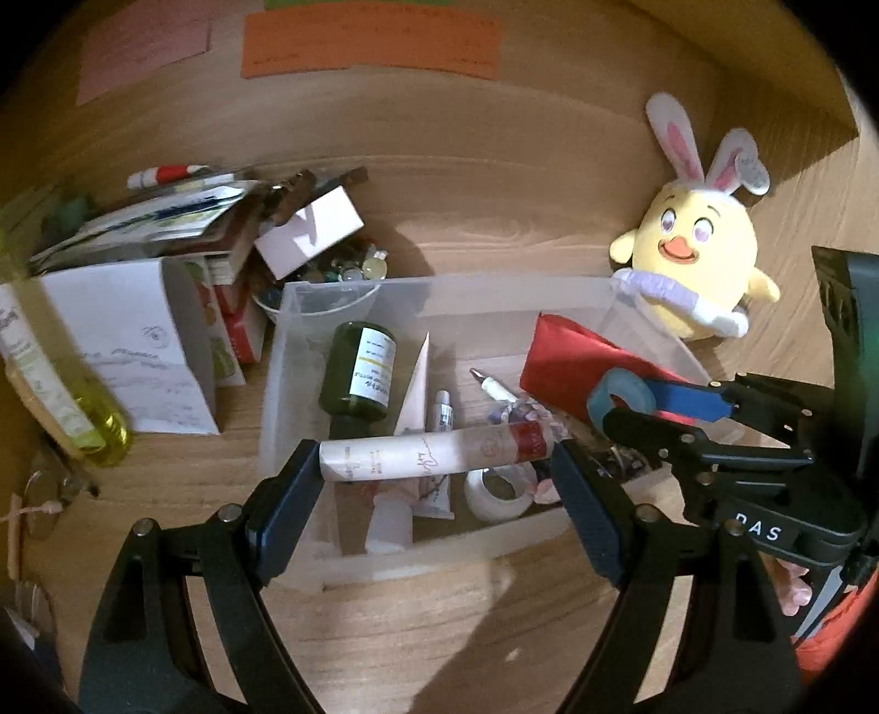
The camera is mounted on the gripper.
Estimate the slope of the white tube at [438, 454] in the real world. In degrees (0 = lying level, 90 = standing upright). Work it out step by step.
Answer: Ends: right [555, 435]; left [320, 465]
Axis, left to right (right, down, forward): (0.99, -0.10, 0.12)
Up: (0.09, -0.71, -0.70)
Result: 5 deg.
